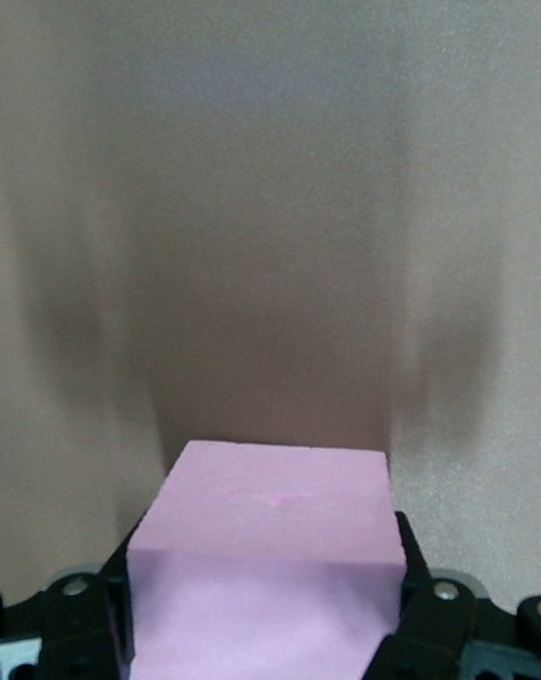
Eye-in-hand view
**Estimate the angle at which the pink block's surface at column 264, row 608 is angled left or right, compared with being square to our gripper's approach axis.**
1 deg left

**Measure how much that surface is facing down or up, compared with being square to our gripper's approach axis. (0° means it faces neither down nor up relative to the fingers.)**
6 deg down

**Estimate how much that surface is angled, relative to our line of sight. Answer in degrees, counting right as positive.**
-7

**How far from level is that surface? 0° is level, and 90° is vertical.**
5 deg

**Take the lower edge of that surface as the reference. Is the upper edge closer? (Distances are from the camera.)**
Yep

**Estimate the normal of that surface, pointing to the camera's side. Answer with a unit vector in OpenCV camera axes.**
(-0.10, 0.18, -0.98)

